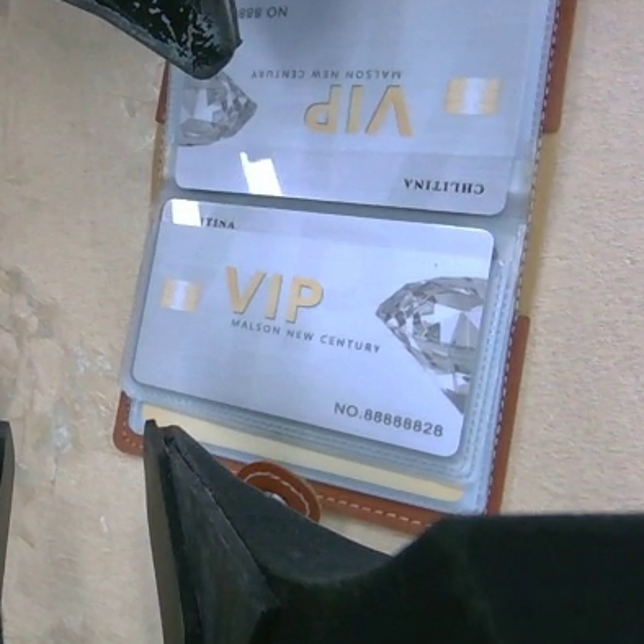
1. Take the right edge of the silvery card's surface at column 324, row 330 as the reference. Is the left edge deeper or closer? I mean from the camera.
deeper
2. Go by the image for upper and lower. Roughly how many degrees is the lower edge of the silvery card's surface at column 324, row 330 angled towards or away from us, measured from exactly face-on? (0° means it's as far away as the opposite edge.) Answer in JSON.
{"direction": "towards", "degrees": 2}
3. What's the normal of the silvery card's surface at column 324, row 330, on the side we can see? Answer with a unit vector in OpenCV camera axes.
x=-0.21, y=-0.05, z=-0.98
